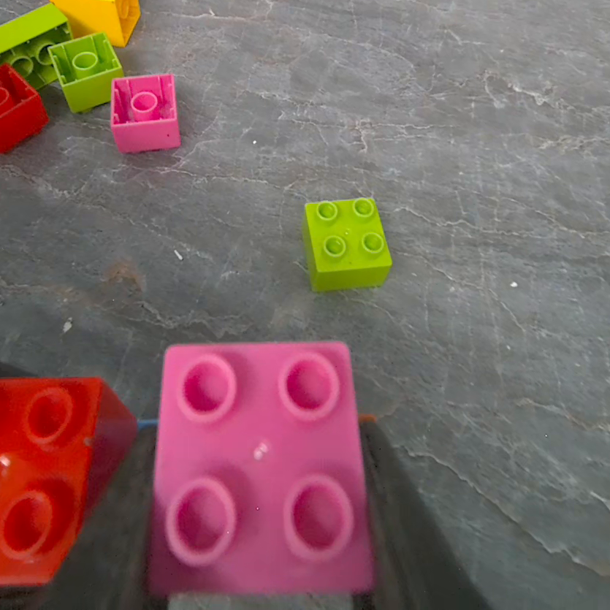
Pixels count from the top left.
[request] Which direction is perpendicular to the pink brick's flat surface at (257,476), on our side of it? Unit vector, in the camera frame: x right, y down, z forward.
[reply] x=0.03, y=-0.36, z=-0.93
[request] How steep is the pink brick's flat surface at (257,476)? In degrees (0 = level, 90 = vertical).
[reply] 5°
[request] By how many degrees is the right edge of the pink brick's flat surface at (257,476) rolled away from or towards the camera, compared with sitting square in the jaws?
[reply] Towards by 3°
